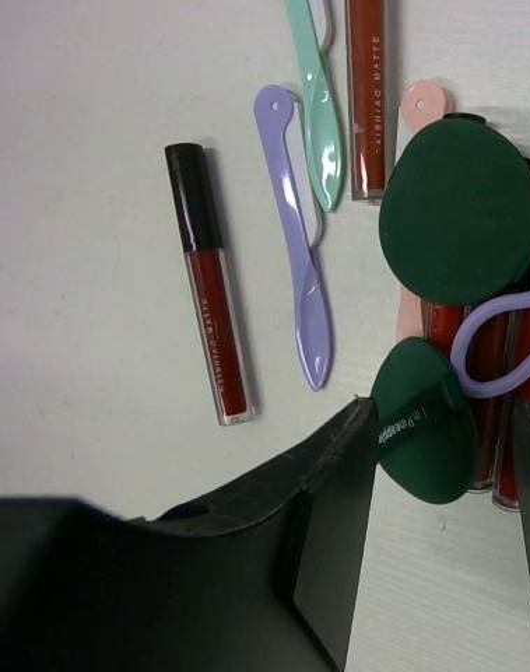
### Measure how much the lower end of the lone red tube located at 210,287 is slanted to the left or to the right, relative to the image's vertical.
right by 11°

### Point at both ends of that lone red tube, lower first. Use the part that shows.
236,423 and 183,143

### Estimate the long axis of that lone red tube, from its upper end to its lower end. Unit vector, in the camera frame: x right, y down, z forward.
[0.17, 0.98, 0.08]

